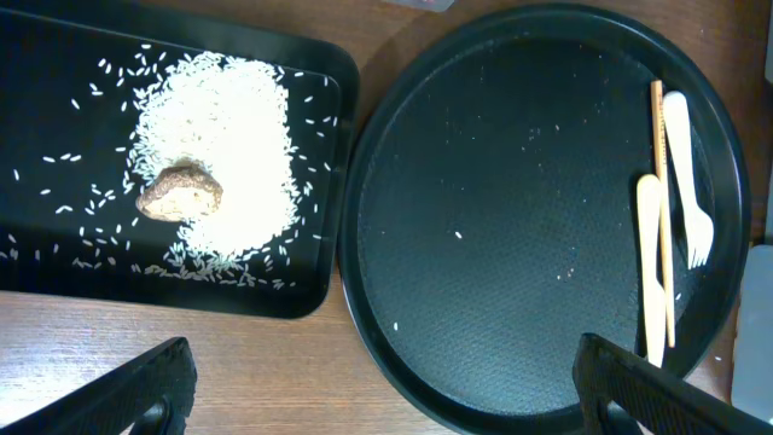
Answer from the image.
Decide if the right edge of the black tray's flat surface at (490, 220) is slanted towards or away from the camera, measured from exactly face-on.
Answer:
away
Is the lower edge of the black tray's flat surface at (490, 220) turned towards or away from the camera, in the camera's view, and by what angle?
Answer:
away by 5 deg
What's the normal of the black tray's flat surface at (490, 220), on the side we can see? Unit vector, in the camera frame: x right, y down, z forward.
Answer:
[0.17, 0.07, -0.98]
